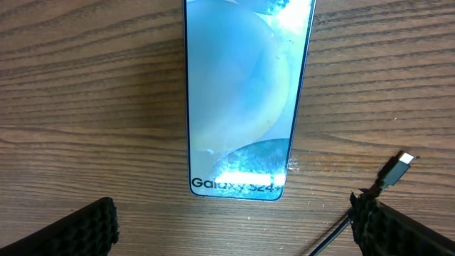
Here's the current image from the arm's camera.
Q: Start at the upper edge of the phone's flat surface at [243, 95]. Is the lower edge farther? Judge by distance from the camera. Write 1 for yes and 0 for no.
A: 1
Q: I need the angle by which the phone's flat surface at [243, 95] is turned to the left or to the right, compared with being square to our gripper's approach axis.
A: 3° left
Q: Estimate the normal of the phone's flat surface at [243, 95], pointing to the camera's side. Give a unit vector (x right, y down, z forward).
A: (-0.06, 0.40, -0.91)
